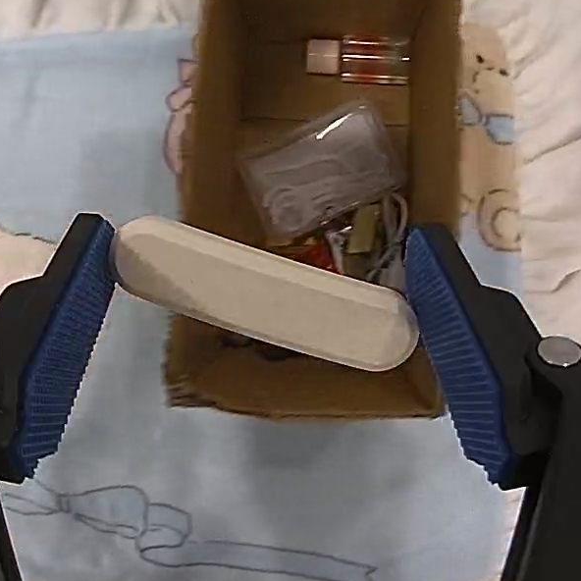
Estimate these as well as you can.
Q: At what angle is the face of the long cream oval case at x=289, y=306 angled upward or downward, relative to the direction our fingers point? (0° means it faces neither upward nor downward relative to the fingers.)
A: Upward by 19 degrees.
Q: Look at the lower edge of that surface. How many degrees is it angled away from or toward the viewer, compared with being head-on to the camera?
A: Away from the viewer by 18 degrees.
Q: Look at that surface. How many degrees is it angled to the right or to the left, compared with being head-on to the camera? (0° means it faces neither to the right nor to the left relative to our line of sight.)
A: To the left by 3 degrees.
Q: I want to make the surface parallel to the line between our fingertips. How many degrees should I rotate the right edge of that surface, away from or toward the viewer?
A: Turn it away from the viewer by 6 degrees.
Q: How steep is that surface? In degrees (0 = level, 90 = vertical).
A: 15 degrees.
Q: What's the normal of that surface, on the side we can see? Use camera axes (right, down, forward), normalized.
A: x=-0.05, y=0.28, z=-0.96
